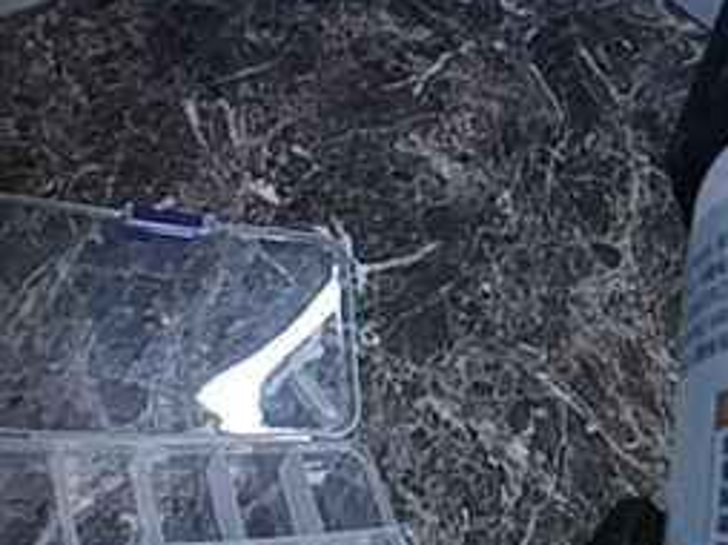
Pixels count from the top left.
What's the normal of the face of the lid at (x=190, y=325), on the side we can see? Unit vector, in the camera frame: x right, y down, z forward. (0.37, -0.57, -0.73)
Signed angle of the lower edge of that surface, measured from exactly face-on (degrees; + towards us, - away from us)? 33
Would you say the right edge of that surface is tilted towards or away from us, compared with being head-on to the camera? away
